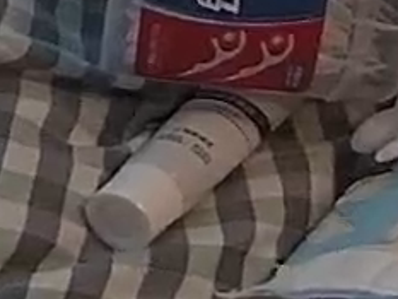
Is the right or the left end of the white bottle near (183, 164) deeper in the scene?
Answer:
Right
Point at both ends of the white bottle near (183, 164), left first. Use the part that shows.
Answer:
(98, 235) and (265, 89)
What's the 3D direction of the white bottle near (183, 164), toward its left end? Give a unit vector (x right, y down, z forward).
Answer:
(-0.50, 0.48, -0.72)
